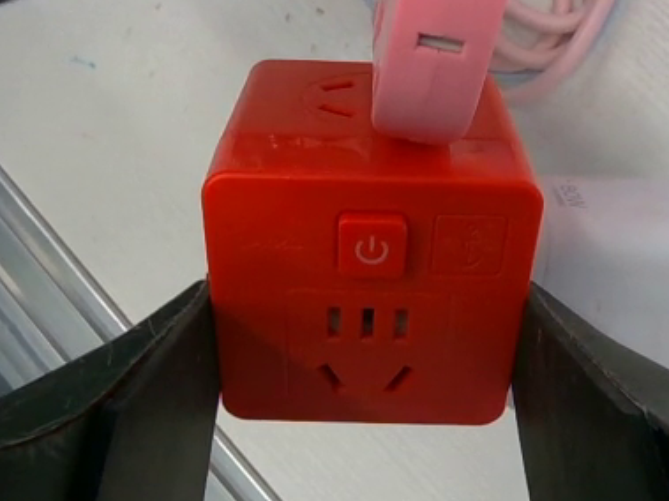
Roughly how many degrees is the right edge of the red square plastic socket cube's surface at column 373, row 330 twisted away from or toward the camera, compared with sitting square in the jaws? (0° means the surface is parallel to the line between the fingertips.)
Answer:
away by 1 degree
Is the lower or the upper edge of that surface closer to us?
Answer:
upper
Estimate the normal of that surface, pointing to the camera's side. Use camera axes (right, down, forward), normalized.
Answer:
[-0.04, 0.57, -0.82]
